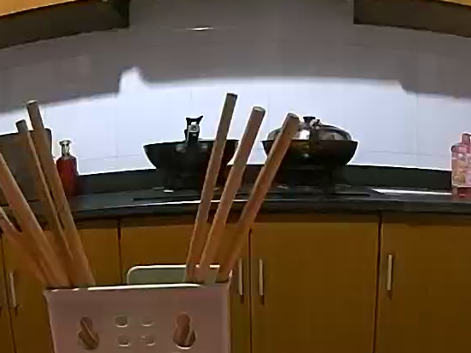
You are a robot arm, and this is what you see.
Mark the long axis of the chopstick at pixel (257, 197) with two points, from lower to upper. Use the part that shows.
(221, 281) and (295, 115)

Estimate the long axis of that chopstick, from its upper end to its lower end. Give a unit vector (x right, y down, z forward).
(-0.36, 0.90, 0.25)

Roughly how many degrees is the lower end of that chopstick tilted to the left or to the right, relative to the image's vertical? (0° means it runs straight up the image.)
To the left by 24°.

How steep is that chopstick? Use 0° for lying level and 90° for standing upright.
63°.

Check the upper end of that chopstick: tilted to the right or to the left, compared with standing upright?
To the right.

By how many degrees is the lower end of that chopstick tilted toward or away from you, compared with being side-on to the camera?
Away from me by 16°.

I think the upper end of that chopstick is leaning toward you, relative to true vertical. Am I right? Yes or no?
Yes.

